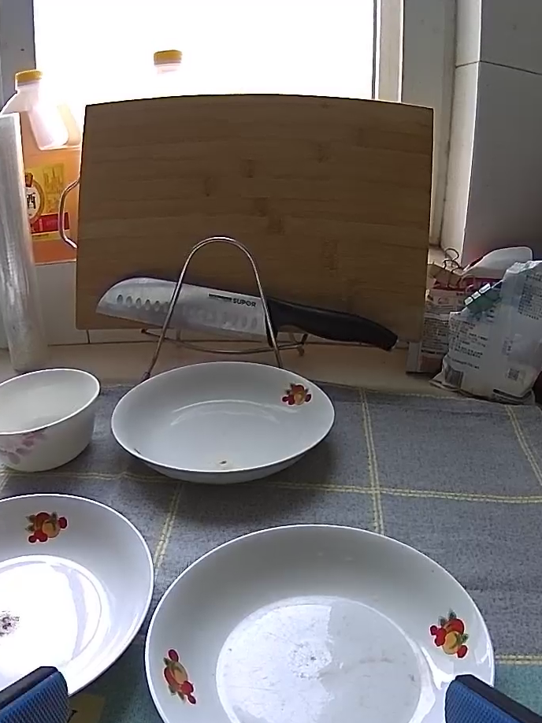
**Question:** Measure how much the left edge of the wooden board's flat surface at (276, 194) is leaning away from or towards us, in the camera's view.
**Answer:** 4 degrees away

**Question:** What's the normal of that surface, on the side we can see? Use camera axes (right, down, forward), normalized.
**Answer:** (-0.07, 0.11, -0.99)

